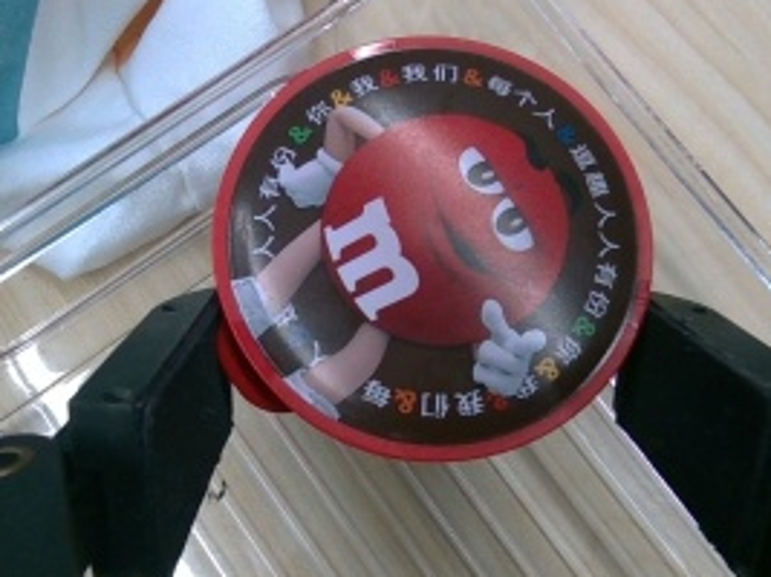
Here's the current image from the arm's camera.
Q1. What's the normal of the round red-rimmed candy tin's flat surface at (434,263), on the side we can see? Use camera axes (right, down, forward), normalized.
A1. (0.00, -0.13, -0.99)

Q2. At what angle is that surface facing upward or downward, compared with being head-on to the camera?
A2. 10° up.

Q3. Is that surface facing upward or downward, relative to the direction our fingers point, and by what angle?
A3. 25° up.

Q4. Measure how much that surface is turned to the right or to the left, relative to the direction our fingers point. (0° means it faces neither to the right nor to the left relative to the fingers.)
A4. 2° left.

